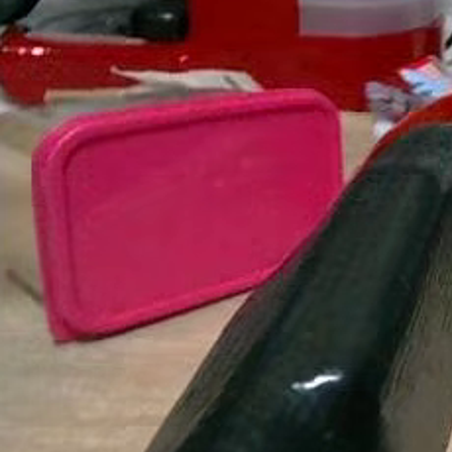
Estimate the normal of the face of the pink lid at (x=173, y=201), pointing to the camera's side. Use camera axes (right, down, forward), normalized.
(0.48, 0.18, -0.86)
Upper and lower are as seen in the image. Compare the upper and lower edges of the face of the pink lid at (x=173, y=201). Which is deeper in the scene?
Lower
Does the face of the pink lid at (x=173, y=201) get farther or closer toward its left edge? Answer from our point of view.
Closer
